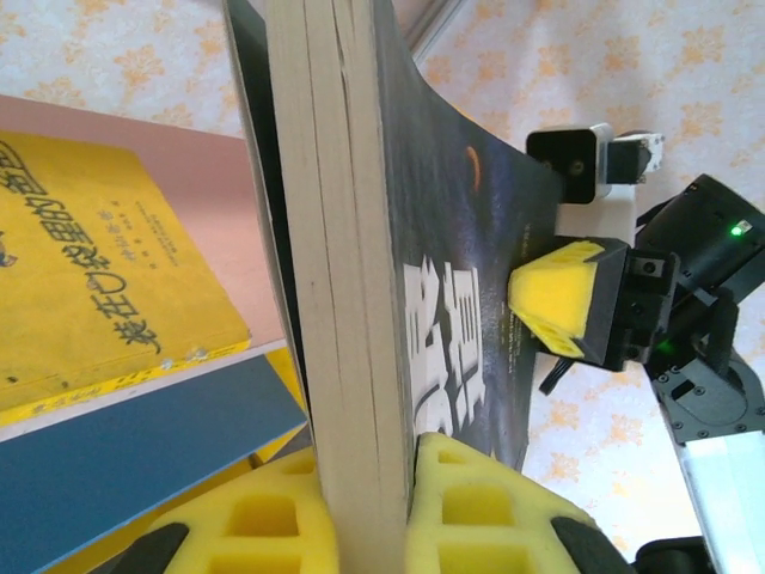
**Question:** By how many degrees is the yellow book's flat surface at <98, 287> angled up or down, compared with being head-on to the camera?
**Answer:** 40° up.

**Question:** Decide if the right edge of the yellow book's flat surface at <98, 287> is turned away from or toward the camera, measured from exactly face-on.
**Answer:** Away from the camera.

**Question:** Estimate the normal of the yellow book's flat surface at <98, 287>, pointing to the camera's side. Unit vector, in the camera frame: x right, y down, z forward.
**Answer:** x=0.64, y=-0.61, z=-0.46

